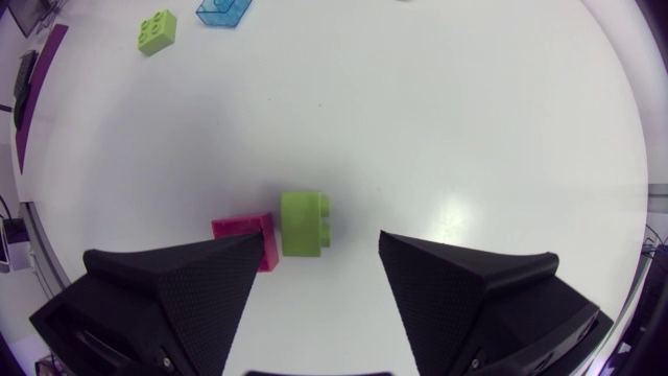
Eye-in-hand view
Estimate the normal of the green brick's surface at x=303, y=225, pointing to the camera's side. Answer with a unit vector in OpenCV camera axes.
[-0.02, 0.01, -1.00]
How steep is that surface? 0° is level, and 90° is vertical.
1°.
